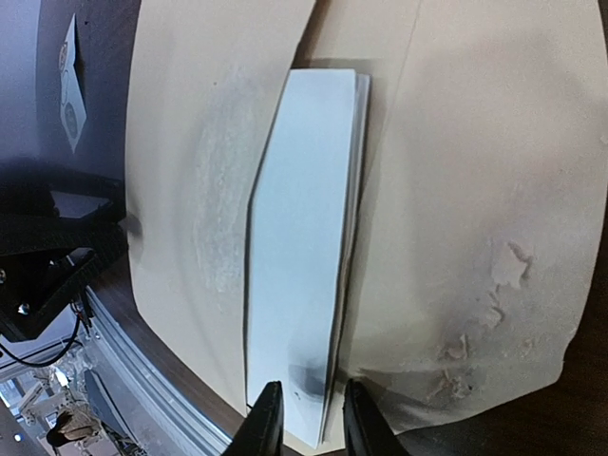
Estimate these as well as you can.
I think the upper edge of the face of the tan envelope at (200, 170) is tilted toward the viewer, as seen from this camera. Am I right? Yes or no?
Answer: Yes
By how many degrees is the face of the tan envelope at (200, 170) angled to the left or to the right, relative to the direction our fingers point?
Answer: To the left by 37 degrees
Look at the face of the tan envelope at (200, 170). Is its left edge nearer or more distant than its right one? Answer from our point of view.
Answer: More distant
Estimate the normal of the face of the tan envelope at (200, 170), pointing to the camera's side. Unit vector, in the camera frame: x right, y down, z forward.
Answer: (-0.62, 0.23, -0.75)
